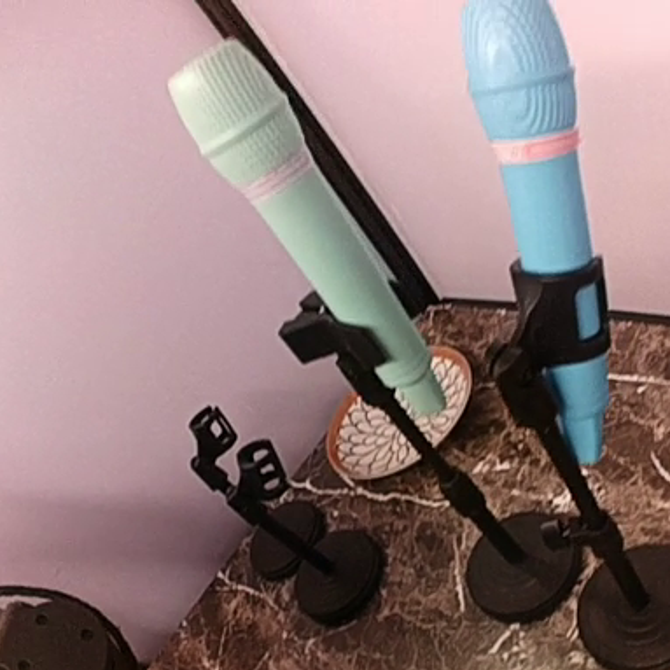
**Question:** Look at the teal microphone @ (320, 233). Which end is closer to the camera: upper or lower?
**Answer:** the upper end

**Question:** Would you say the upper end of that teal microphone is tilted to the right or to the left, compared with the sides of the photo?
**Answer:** to the left

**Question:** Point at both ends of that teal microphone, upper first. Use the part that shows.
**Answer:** (196, 58) and (443, 409)

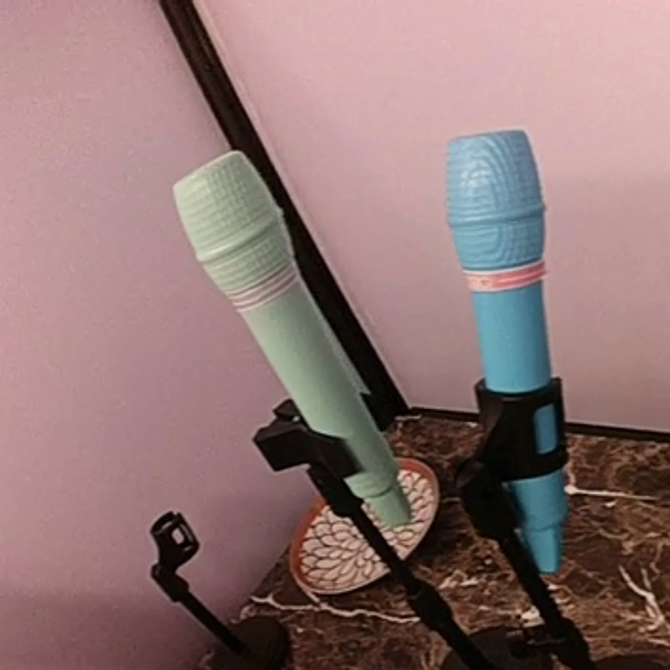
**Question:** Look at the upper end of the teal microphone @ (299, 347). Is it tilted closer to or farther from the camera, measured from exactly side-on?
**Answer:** closer to the camera

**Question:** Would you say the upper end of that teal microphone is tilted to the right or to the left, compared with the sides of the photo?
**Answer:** to the left

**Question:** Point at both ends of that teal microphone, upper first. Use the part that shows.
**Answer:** (201, 168) and (409, 520)

